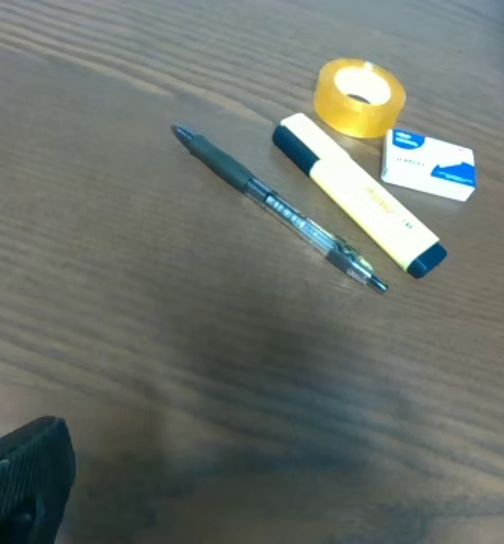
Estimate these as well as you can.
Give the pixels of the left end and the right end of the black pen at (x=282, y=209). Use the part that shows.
(x=173, y=125) and (x=385, y=290)

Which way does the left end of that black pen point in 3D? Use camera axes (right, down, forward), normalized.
x=-0.75, y=-0.61, z=0.25

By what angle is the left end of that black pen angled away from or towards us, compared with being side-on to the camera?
17 degrees away

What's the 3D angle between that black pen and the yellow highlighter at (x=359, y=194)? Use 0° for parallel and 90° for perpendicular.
10 degrees

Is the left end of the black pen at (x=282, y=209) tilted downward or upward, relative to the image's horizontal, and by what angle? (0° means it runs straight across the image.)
38 degrees up

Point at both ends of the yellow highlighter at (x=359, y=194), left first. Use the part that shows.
(x=282, y=119) and (x=435, y=268)

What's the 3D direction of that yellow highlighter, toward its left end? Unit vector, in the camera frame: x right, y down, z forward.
x=-0.63, y=-0.71, z=0.32

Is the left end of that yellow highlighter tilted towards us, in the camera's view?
no

